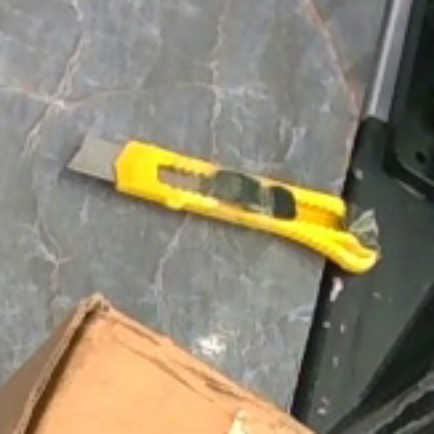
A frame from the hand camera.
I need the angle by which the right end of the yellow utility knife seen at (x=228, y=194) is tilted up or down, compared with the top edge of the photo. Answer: down by 17°
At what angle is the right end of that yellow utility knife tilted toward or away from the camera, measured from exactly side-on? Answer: away by 26°
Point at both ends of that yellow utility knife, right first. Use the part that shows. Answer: (x=383, y=242) and (x=73, y=147)
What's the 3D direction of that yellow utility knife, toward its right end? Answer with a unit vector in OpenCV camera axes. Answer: [0.86, 0.26, 0.43]
